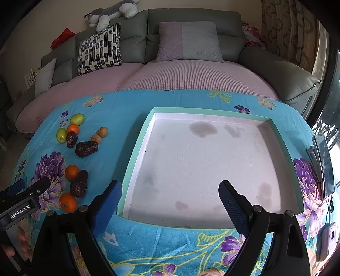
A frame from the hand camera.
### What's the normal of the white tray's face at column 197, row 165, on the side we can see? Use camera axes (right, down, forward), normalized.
[-0.06, -0.68, -0.73]

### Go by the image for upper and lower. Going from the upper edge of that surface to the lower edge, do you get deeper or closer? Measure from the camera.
Closer.

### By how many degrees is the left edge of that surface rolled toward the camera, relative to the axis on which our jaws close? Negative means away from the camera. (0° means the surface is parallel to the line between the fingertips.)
-4

